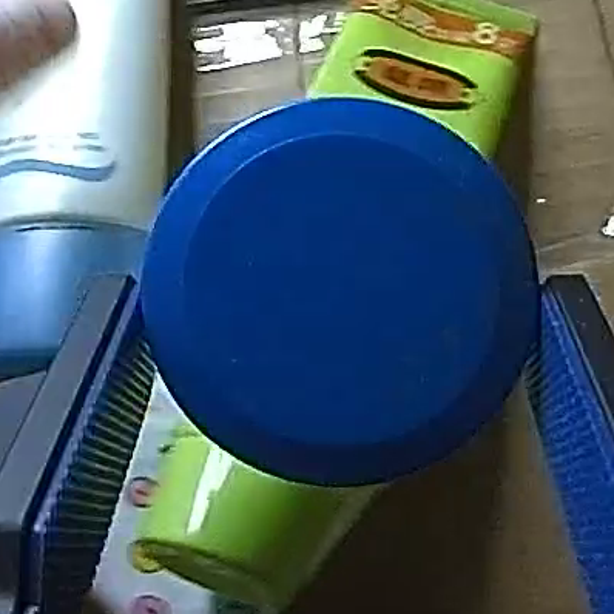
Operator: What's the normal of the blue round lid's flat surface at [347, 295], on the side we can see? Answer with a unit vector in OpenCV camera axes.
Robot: [-0.05, -0.04, -1.00]
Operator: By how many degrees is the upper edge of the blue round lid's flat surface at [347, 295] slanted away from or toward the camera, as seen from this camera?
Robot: away from the camera by 3 degrees
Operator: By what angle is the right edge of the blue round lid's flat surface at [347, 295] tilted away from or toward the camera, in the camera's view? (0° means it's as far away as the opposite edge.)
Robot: 0 degrees
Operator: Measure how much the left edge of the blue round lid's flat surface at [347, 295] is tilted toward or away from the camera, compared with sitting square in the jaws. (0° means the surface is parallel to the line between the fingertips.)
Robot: away from the camera by 1 degree
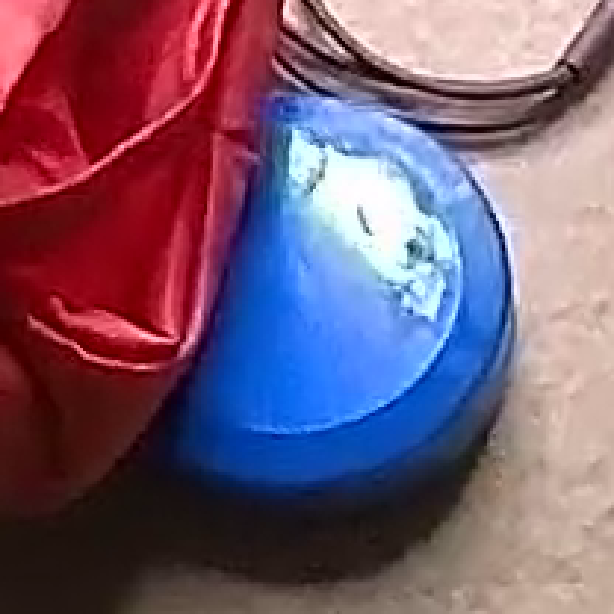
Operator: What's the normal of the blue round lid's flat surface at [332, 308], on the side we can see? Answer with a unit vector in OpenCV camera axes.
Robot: [-0.06, -0.43, -0.90]
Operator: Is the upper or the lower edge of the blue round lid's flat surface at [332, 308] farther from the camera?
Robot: the upper edge
